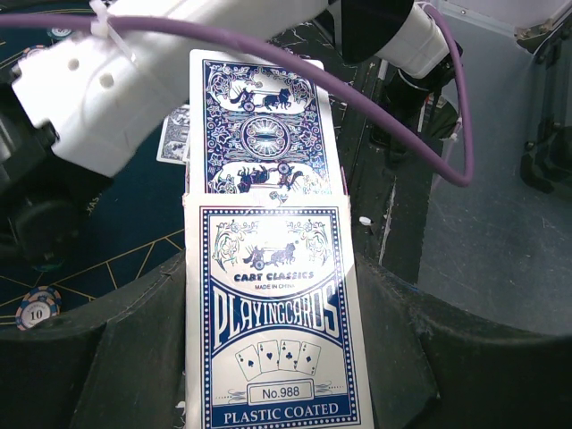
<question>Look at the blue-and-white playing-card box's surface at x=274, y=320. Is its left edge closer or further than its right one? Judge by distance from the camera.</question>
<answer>closer</answer>
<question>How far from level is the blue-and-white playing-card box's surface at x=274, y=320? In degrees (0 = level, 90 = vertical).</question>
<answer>4 degrees</answer>
